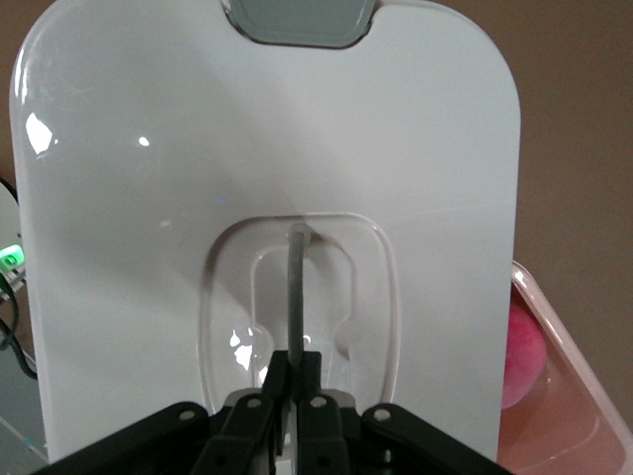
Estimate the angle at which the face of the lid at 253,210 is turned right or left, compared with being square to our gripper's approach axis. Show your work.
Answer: Normal (right, down, forward): [0.17, 0.17, -0.97]
Fingers: [0.01, -0.08, 1.00]
Result: right by 10 deg
